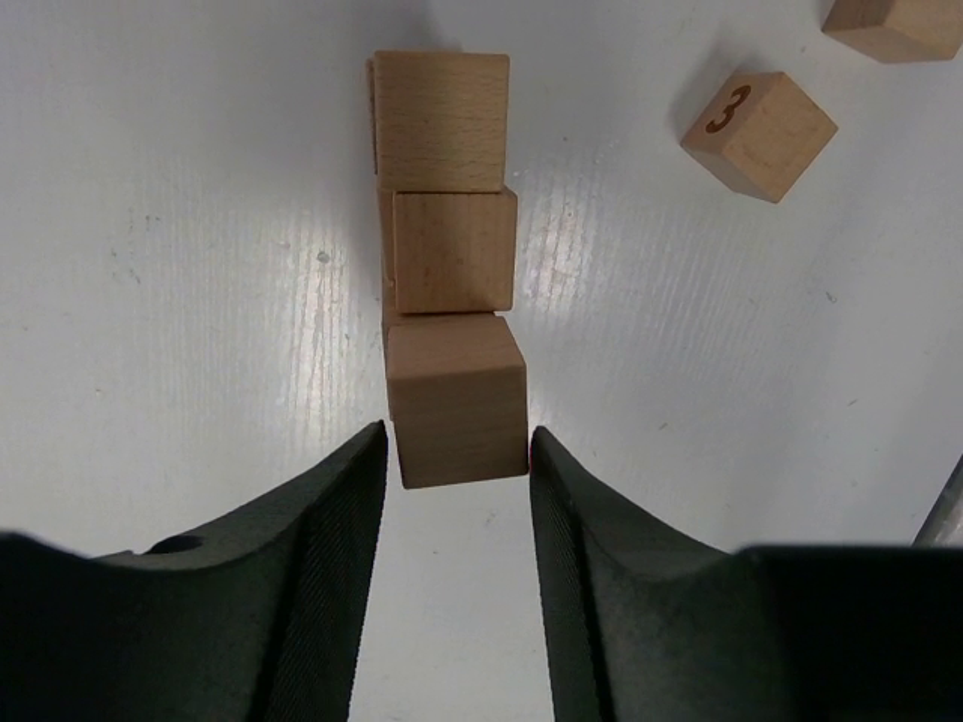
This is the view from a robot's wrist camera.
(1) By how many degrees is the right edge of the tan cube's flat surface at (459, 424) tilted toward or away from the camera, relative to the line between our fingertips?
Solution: away by 7°
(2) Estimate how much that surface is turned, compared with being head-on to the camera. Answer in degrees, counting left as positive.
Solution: -5
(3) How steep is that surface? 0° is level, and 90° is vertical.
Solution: 1°
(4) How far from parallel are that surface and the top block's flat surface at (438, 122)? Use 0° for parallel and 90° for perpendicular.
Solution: 1°
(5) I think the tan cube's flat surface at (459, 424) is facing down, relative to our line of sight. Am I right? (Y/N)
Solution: Y
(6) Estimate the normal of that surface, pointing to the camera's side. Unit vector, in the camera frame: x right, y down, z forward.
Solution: x=0.11, y=0.42, z=-0.90
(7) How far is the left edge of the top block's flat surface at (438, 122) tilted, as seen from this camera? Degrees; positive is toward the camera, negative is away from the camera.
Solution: 2
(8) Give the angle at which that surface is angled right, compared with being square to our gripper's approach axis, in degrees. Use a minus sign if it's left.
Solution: 7
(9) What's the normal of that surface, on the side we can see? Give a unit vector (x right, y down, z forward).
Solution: x=0.11, y=0.44, z=-0.89
